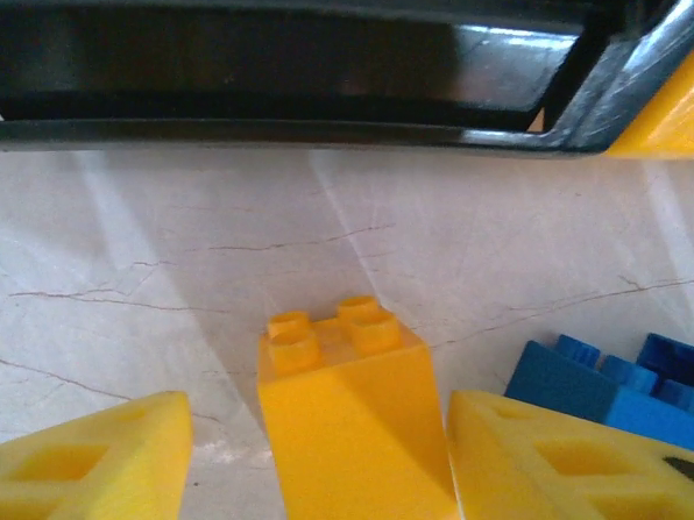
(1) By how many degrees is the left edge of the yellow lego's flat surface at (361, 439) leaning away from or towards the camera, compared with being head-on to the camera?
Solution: 12° towards the camera
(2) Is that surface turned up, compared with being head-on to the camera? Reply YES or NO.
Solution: NO
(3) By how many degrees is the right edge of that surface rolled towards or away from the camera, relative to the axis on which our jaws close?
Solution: 5° away from the camera
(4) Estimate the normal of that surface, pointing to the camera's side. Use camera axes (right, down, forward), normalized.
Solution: [0.16, 0.09, -0.98]
